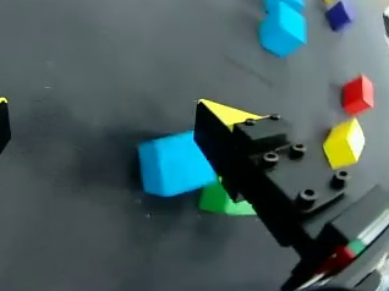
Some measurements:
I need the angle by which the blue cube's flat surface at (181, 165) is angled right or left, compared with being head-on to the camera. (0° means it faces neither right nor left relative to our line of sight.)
27° right

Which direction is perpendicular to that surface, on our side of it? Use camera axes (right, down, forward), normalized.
x=0.49, y=-0.07, z=-0.87

